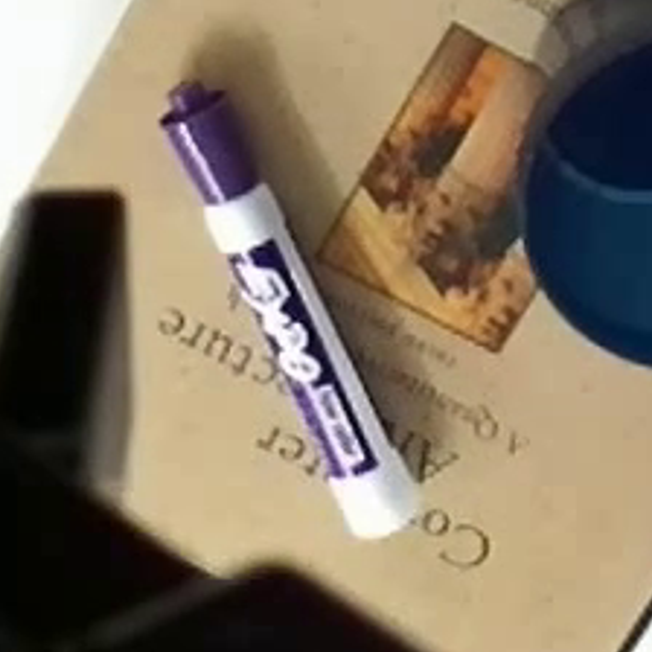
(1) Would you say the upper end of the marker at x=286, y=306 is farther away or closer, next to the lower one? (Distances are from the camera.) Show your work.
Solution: Ends: upper x=182, y=84; lower x=393, y=533
Axis, lower to upper (right, down, forward): x=-0.40, y=-0.86, z=-0.32
Result: closer
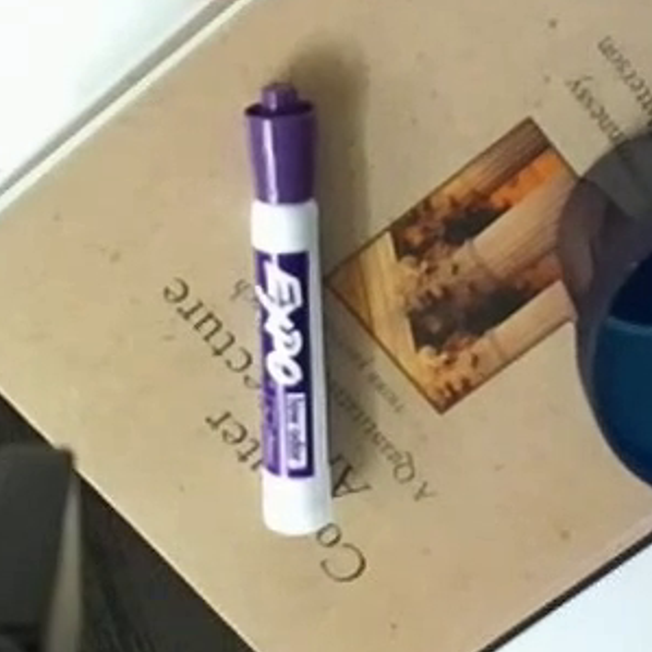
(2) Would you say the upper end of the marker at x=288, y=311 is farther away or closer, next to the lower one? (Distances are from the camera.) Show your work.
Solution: Ends: upper x=279, y=83; lower x=298, y=537
Axis, lower to upper (right, down, forward): x=-0.03, y=-0.94, z=-0.35
Result: closer
